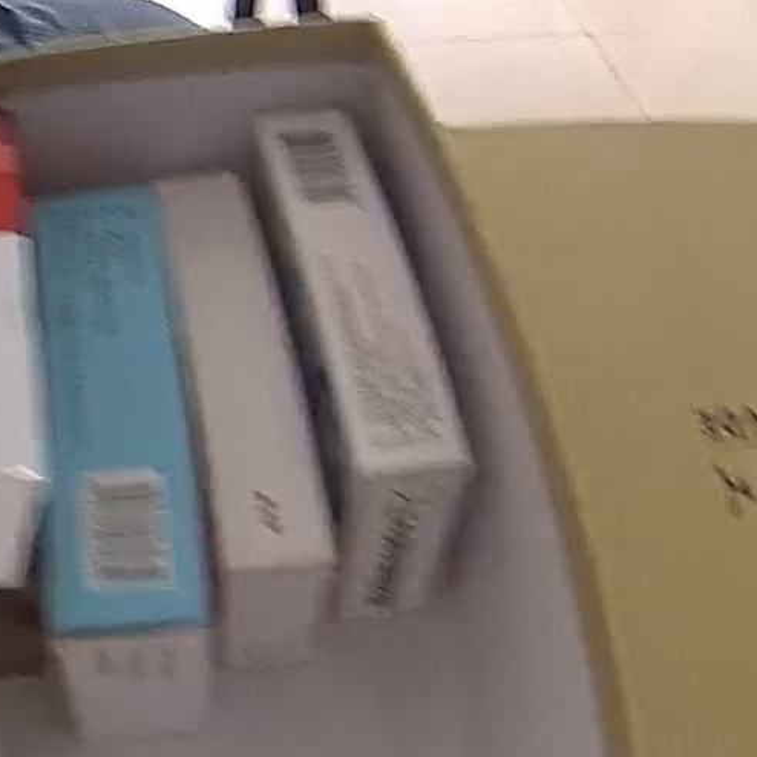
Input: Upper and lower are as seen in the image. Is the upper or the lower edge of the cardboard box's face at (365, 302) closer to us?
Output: lower
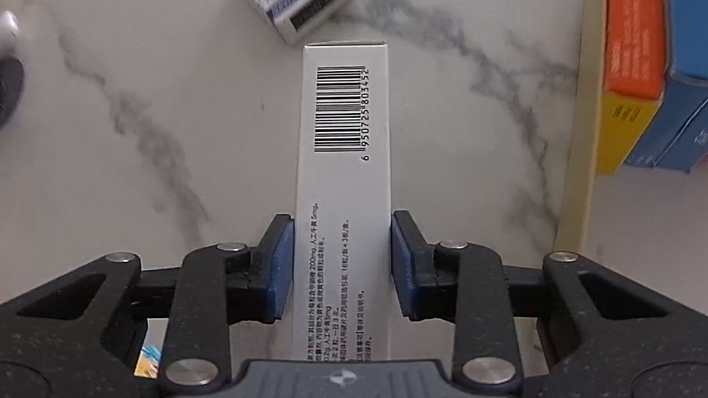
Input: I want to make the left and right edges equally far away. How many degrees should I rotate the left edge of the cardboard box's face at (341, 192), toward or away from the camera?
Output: turn it toward the camera by 4°
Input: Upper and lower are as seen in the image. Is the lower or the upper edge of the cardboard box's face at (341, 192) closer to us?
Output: lower
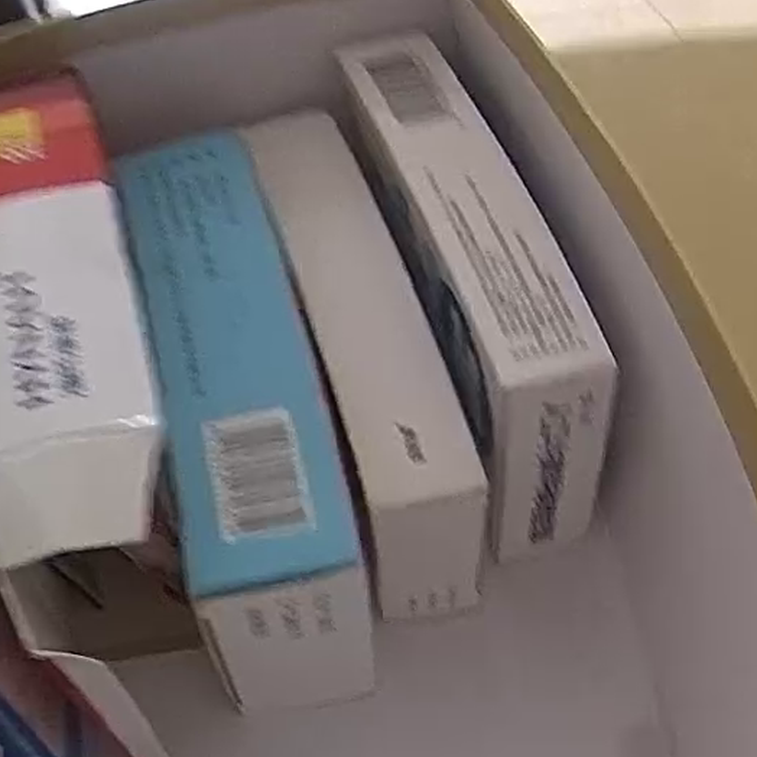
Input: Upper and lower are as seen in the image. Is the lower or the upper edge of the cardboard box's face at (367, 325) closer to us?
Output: lower
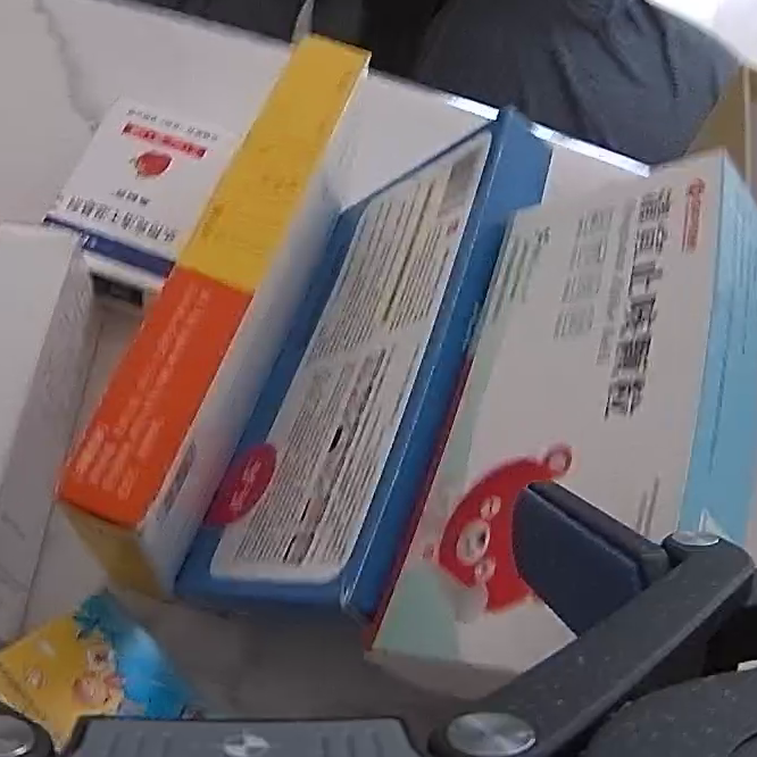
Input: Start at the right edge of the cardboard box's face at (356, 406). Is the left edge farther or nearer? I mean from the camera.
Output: farther
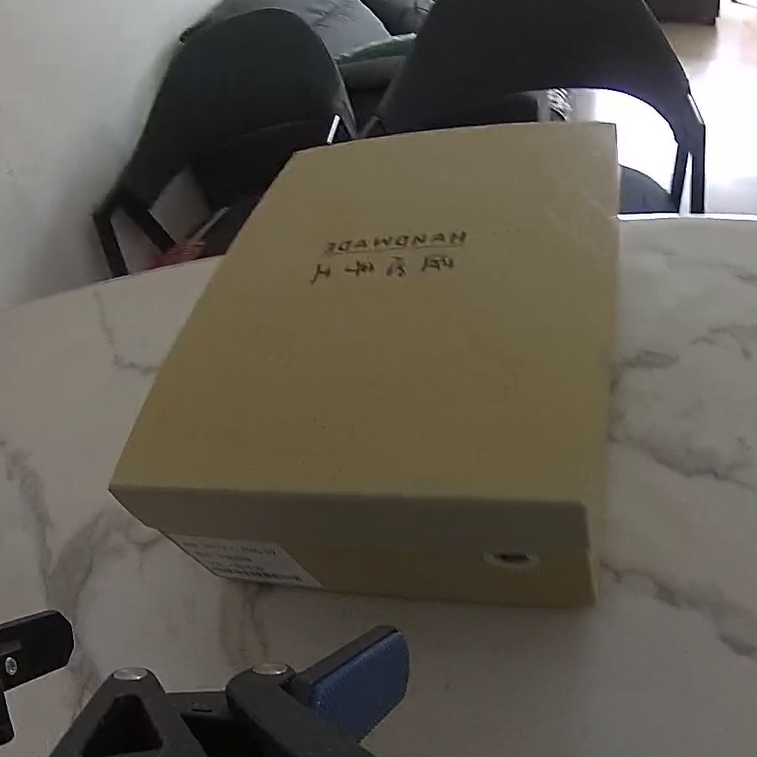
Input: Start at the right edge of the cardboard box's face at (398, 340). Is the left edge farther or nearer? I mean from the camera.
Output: farther
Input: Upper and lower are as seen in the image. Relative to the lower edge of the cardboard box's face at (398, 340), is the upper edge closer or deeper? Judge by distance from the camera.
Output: deeper
